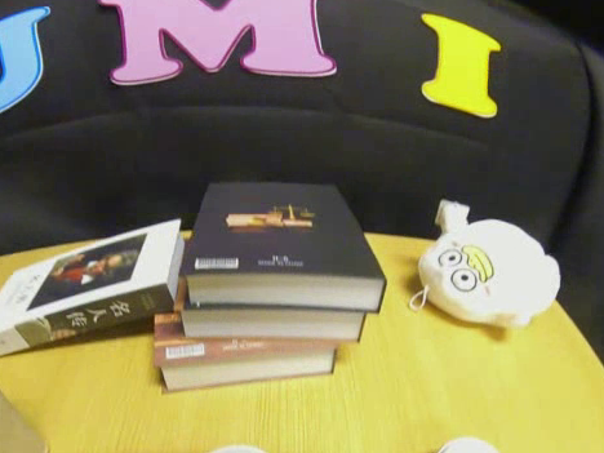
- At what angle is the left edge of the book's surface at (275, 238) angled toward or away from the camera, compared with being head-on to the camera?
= 5 deg toward
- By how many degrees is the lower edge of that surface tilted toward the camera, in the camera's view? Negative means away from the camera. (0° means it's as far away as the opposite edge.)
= 65
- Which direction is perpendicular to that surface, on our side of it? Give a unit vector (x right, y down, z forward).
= [0.07, -0.92, -0.39]
